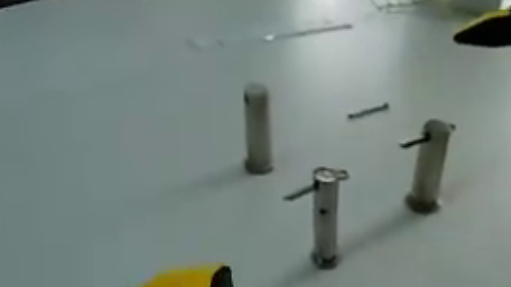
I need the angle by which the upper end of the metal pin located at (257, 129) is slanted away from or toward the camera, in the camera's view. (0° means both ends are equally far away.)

29 degrees toward

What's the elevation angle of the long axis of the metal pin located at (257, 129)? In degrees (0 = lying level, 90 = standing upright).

89 degrees

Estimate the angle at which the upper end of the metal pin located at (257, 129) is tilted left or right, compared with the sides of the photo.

2 degrees left

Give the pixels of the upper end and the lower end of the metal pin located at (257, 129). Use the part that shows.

(257, 85) and (260, 173)

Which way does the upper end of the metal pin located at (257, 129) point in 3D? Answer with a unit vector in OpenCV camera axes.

(-0.03, -0.86, -0.51)

